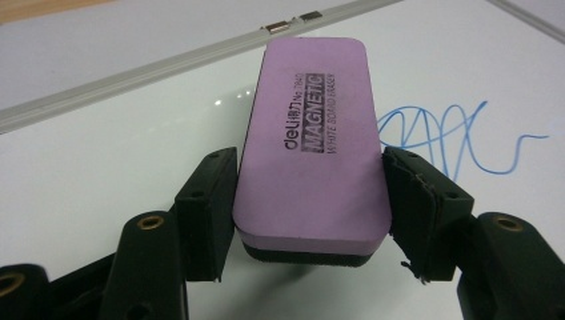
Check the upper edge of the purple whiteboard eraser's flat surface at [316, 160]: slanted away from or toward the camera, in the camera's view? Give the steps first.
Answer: Normal (right, down, forward): x=-0.01, y=-0.55, z=-0.84
Result: Away
